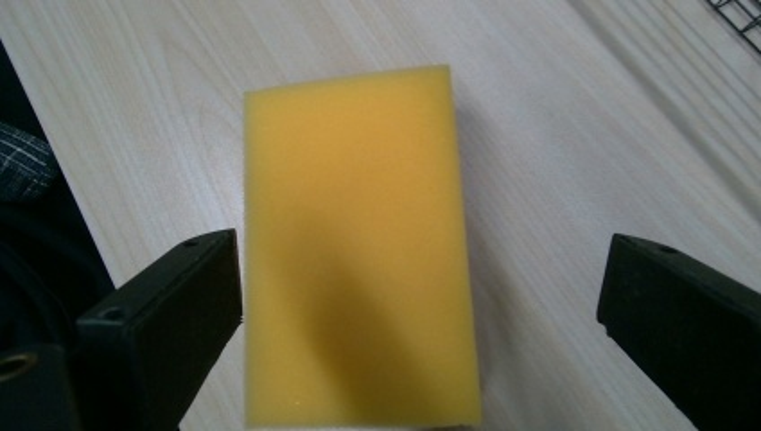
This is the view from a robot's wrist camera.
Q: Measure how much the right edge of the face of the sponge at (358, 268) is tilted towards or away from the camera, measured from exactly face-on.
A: Towards by 11°
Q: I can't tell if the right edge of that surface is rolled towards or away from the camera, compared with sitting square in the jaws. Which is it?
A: Towards
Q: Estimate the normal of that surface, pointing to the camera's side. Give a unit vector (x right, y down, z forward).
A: [-0.14, -0.15, -0.98]
